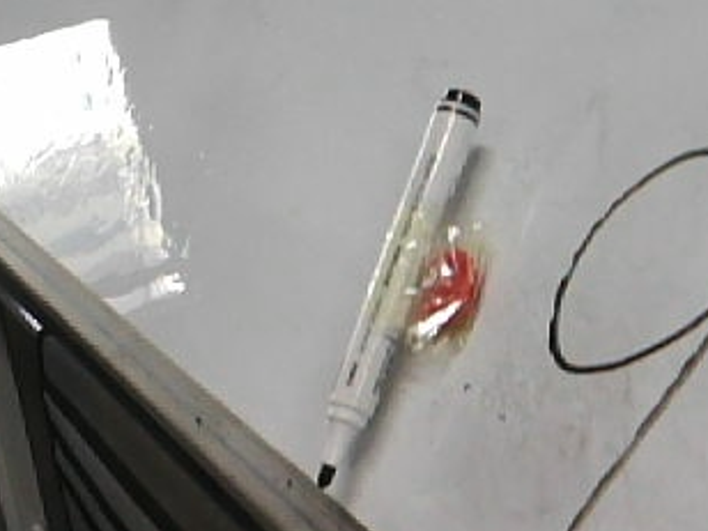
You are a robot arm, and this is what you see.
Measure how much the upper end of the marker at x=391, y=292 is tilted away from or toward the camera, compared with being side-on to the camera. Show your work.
Ends: upper x=463, y=91; lower x=322, y=486
Axis, lower to upper (right, down, forward): (0.34, -0.92, 0.21)
Result: 12° away from the camera
